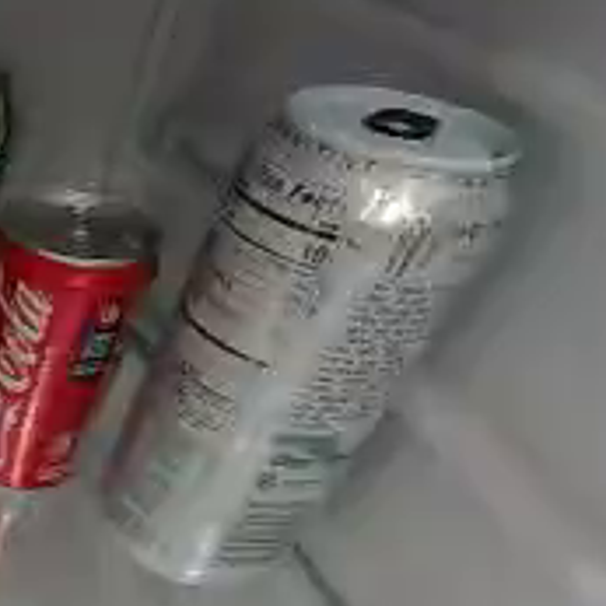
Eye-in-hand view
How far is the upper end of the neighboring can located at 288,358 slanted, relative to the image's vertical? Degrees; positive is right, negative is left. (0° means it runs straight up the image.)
29

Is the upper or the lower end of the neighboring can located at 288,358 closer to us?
The upper end

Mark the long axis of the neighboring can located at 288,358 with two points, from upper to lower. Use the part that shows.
430,98 and 165,575

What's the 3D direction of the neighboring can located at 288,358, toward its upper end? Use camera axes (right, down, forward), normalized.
(0.36, -0.85, -0.37)

